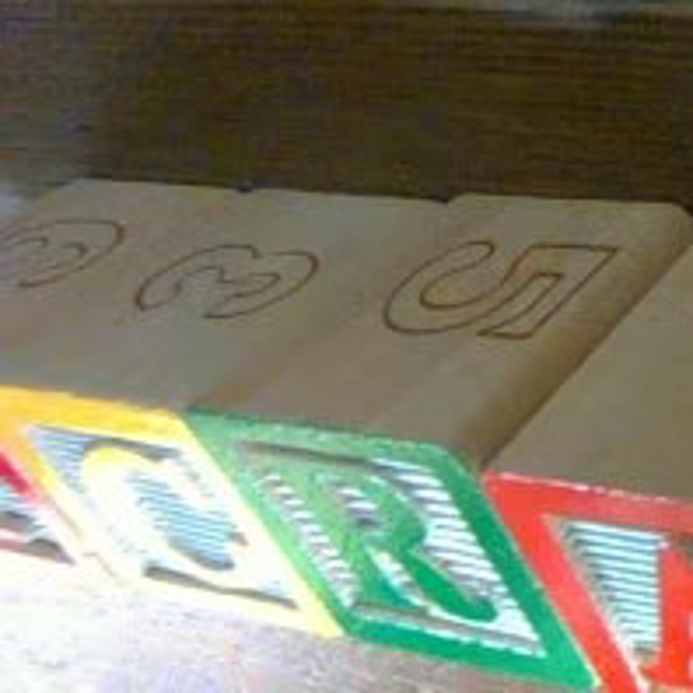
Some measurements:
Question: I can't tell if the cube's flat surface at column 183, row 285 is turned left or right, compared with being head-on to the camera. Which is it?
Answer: Left.

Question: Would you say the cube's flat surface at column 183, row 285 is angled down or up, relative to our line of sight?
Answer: Up.

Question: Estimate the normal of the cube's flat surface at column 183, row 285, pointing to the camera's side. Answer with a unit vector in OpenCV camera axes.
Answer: (-0.45, -0.76, -0.47)

